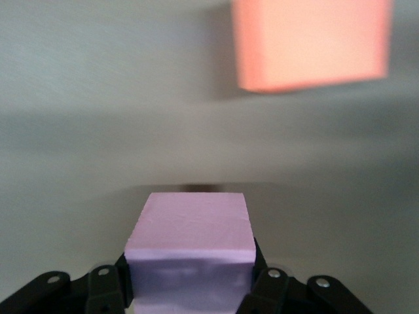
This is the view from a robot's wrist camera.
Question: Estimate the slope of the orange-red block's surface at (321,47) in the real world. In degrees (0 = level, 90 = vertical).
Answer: 2°.

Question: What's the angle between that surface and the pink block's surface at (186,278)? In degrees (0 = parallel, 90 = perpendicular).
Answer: 2°.

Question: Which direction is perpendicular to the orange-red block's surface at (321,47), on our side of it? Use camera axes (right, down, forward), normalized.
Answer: [0.04, 0.29, -0.96]

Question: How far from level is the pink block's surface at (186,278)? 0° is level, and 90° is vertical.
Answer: 1°.

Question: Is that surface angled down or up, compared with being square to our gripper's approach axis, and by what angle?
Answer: Down by 12°.

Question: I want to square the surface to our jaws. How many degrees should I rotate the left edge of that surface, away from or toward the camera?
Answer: Turn it away from the camera by 1°.

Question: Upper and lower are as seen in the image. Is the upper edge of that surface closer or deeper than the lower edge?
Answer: Closer.

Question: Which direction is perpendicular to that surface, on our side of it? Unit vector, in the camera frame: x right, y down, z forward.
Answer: [0.00, 0.28, -0.96]

